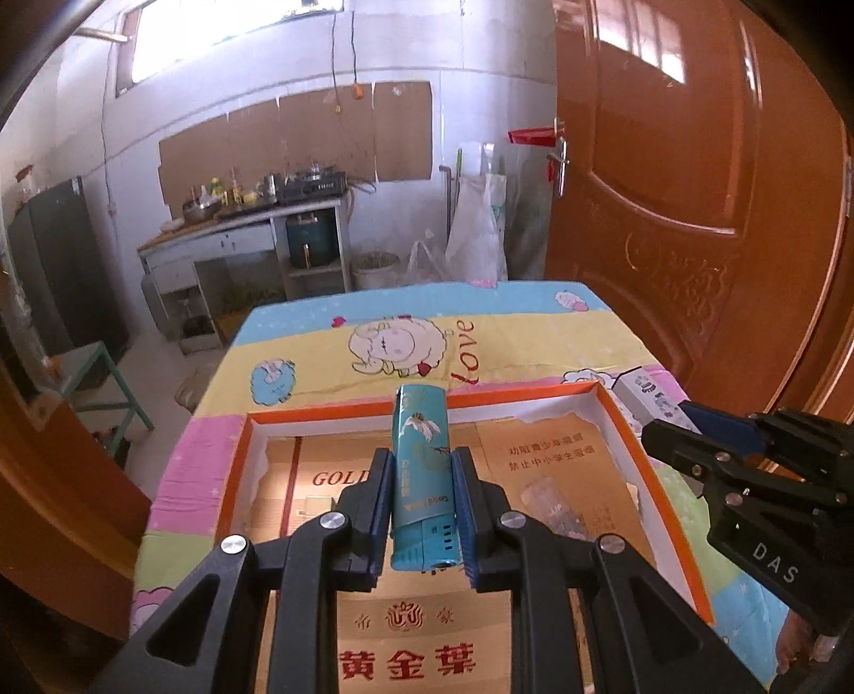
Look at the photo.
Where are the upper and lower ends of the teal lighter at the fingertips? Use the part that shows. [418, 384] and [427, 570]
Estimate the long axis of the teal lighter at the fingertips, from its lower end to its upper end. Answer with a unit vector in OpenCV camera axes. (-0.05, -0.66, 0.75)
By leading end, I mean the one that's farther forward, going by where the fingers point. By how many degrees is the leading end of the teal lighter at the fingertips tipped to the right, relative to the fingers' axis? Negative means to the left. -2
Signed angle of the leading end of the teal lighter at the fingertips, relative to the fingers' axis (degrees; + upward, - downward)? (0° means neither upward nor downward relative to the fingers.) 30
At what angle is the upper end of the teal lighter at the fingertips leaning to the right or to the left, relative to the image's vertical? 3 degrees to the left
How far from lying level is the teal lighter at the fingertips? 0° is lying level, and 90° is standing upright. 6 degrees
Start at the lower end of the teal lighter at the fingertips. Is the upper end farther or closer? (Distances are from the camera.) farther
